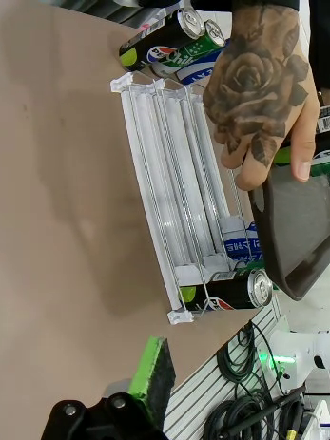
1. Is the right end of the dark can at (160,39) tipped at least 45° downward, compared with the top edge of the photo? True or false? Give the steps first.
Ends: right (200,16); left (122,64)
Result: false
